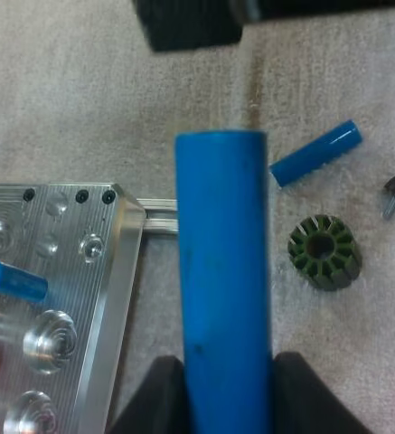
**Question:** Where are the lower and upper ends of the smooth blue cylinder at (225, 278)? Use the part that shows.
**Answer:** (231, 433) and (220, 131)

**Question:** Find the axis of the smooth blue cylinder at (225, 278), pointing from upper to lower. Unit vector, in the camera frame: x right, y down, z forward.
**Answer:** (0.04, 1.00, 0.07)

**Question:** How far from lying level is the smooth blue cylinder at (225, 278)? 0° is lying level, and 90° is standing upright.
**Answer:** 23°

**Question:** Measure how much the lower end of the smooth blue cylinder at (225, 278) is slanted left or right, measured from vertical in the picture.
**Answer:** 2° right

